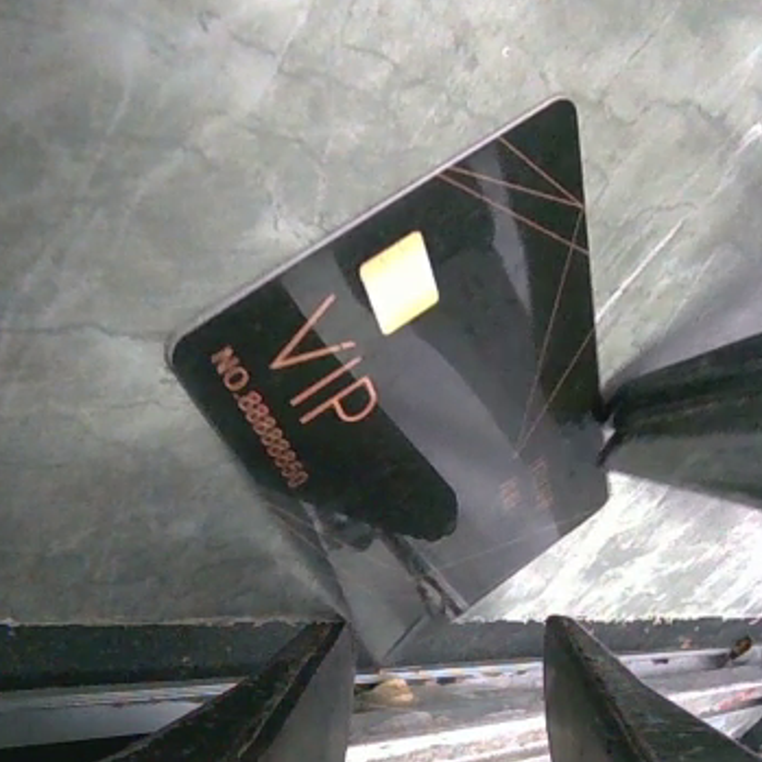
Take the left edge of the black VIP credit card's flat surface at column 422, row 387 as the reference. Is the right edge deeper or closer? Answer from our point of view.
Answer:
deeper
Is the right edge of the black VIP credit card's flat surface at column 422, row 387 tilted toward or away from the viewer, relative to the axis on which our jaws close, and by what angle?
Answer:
35° away
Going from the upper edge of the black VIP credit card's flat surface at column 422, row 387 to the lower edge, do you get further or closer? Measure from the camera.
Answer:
further
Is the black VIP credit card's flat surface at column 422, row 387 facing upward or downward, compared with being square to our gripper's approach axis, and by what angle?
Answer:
1° down
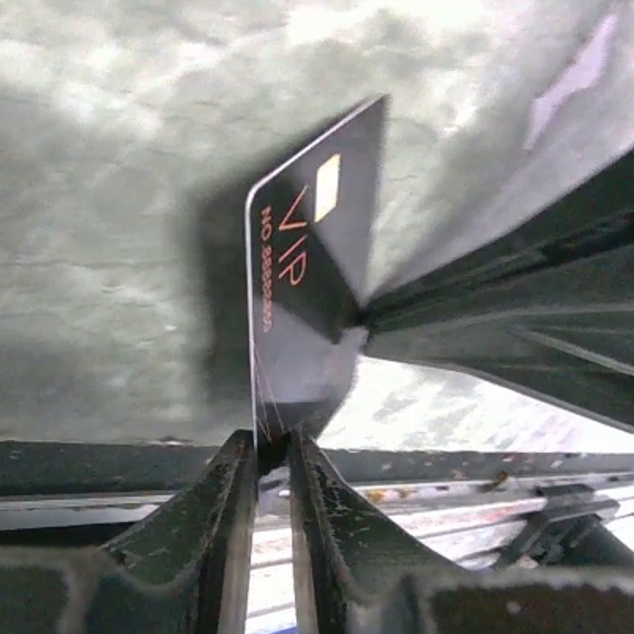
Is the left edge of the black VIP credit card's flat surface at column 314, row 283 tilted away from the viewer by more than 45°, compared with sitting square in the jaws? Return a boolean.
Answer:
false
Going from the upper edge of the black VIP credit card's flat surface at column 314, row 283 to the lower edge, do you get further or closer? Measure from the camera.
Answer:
further
